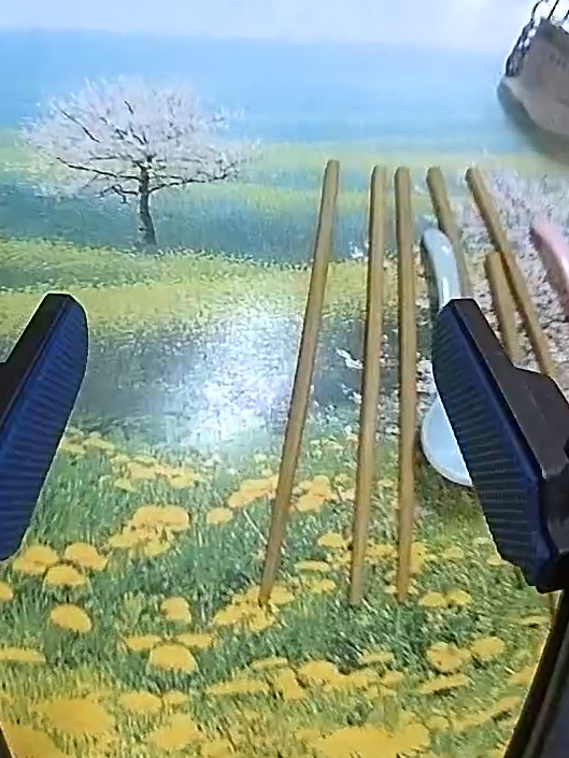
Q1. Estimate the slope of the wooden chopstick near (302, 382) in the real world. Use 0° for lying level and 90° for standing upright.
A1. 1°

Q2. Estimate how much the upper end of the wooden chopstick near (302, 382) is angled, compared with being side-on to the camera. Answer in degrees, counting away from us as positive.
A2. 26

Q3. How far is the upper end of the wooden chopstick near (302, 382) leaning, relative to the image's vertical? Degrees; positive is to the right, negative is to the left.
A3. 9

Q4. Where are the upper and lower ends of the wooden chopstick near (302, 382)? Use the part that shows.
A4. (334, 160) and (264, 601)

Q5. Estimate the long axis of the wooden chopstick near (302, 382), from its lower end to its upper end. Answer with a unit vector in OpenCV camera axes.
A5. (0.15, -0.91, 0.39)

